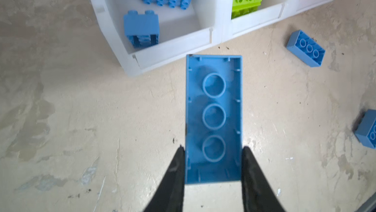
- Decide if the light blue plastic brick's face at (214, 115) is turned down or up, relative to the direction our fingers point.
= Up.
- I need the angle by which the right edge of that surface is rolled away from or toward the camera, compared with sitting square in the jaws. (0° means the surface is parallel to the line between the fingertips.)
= Away by 6 degrees.
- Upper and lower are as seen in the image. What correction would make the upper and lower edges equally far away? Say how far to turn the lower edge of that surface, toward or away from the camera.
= Turn it toward the camera by 12 degrees.
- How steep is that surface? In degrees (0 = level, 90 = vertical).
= 12 degrees.
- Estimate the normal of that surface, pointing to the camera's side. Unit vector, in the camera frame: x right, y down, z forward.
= x=-0.03, y=0.16, z=-0.99
